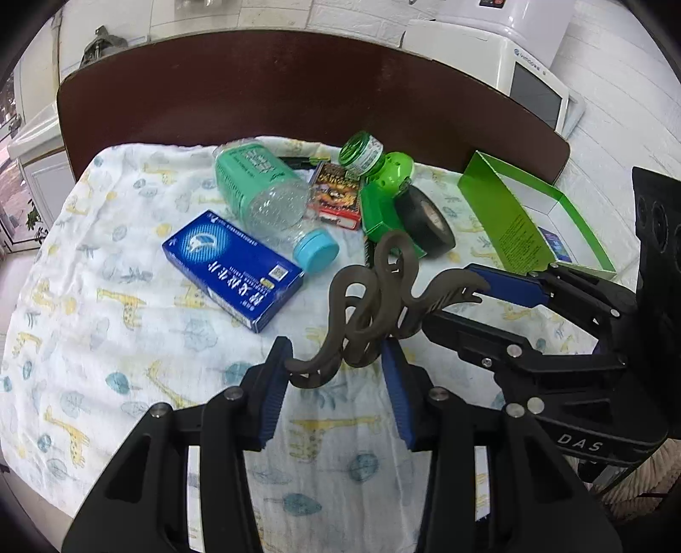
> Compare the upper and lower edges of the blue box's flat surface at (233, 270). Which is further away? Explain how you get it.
Normal (right, down, forward): (0.19, -0.58, -0.79)
Result: Upper
